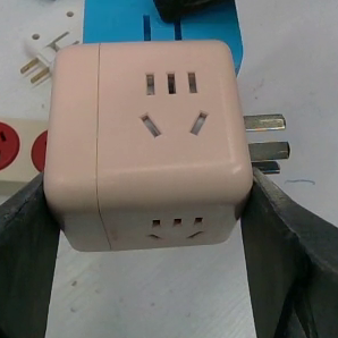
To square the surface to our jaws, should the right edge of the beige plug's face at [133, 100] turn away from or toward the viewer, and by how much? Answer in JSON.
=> {"turn": "toward", "degrees": 1}
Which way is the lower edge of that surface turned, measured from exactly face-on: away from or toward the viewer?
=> toward
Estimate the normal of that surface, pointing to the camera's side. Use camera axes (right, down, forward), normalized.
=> (0.01, -0.38, -0.93)
